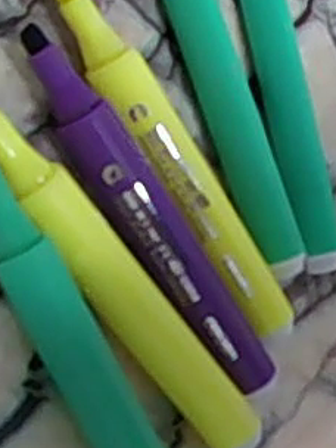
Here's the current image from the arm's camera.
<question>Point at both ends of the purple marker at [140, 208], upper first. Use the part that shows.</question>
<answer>[22, 30] and [262, 389]</answer>
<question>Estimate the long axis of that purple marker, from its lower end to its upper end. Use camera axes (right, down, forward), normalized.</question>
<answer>x=-0.52, y=-0.79, z=-0.32</answer>
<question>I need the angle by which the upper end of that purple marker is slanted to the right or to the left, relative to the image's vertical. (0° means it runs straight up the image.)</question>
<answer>34 degrees left.</answer>
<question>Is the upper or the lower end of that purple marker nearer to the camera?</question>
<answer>Upper.</answer>
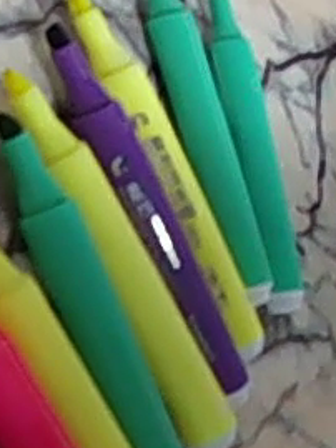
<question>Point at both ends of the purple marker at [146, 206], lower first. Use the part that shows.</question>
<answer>[241, 392] and [48, 24]</answer>
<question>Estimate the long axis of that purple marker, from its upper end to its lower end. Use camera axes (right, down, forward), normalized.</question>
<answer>x=0.44, y=0.87, z=0.23</answer>
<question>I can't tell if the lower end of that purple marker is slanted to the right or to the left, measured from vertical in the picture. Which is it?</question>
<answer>Right.</answer>
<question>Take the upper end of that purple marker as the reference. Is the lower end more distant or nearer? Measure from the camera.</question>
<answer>More distant.</answer>
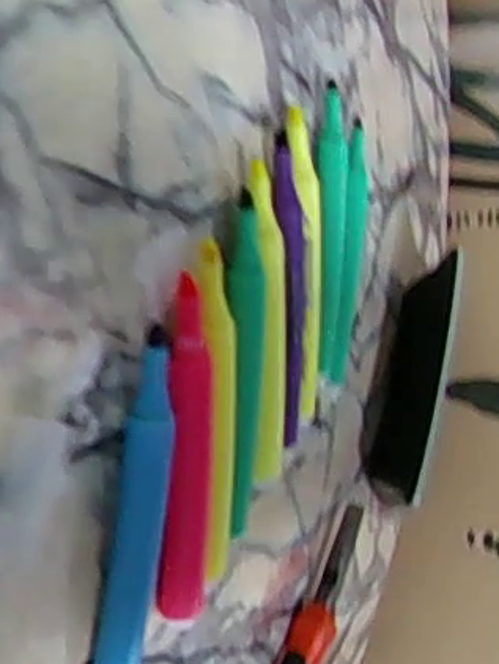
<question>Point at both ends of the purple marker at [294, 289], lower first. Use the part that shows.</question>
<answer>[292, 446] and [283, 132]</answer>
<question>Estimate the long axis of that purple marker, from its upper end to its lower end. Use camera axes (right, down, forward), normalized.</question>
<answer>x=0.04, y=0.94, z=0.32</answer>
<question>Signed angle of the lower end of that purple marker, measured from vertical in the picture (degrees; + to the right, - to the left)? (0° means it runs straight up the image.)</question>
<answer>2</answer>
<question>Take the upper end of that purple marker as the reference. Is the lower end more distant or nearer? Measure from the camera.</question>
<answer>More distant.</answer>
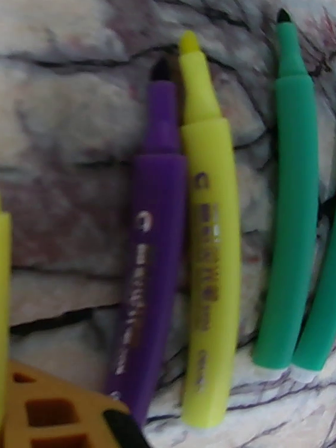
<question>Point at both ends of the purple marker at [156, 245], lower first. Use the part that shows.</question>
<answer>[120, 425] and [160, 58]</answer>
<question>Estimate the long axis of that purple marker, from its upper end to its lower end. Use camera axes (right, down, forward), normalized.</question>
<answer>x=-0.06, y=1.00, z=0.04</answer>
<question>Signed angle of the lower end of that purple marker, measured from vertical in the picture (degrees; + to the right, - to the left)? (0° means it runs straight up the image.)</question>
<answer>-6</answer>
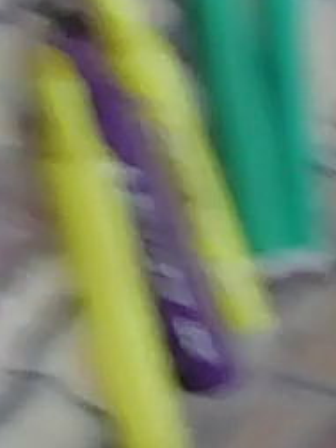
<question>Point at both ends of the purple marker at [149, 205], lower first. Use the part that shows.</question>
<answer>[221, 391] and [81, 17]</answer>
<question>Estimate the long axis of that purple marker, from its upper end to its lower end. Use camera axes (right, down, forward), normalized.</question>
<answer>x=0.31, y=0.84, z=0.44</answer>
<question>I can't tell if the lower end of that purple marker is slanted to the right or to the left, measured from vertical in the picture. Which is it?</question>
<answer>Right.</answer>
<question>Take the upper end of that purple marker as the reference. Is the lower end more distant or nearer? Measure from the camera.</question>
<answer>More distant.</answer>
